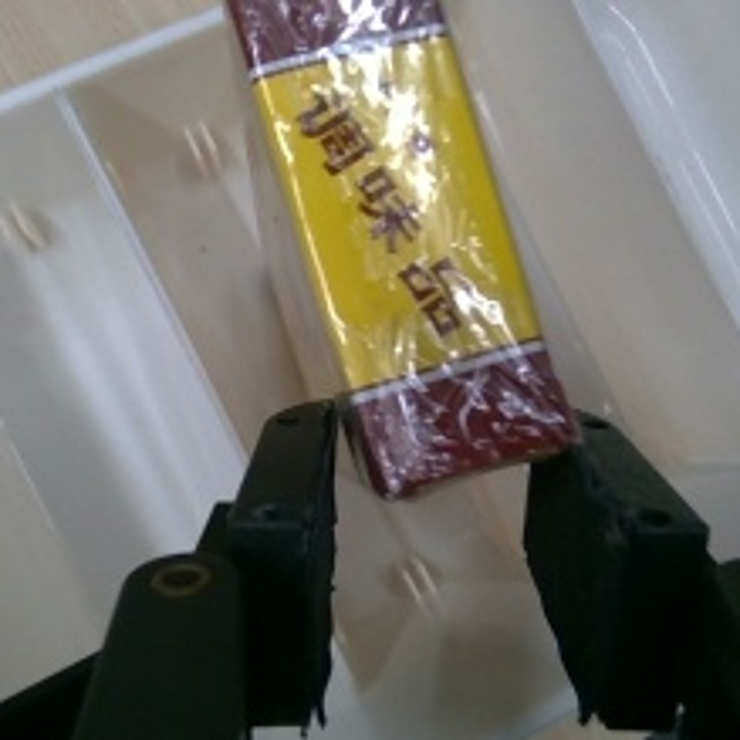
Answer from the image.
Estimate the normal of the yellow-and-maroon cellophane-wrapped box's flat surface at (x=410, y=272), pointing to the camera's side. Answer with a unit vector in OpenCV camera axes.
[0.06, -0.09, -0.99]
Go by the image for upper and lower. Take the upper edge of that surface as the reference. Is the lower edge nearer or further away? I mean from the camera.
nearer
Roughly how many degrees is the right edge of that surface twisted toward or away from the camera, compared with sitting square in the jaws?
2 degrees away from the camera
